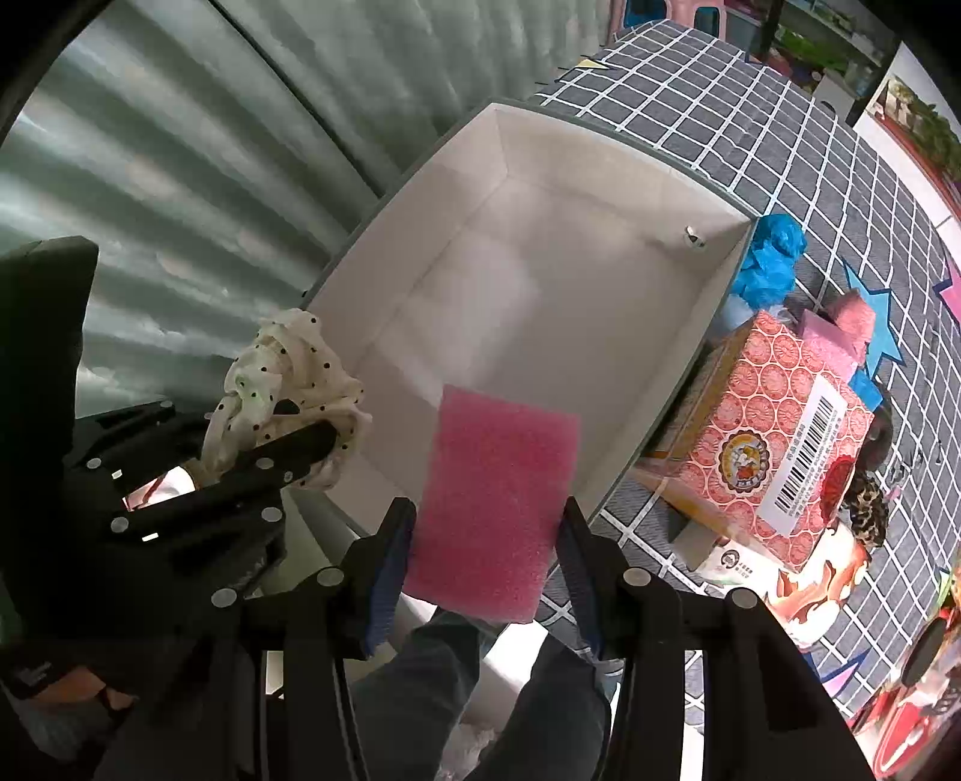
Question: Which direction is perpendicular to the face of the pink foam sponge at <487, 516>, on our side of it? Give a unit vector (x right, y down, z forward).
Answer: x=-0.08, y=-0.17, z=-0.98

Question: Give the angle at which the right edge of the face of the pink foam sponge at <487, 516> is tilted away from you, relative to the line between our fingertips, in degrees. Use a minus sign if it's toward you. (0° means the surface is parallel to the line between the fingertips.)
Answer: -4

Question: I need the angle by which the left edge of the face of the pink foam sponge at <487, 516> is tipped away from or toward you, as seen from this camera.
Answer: away by 4 degrees

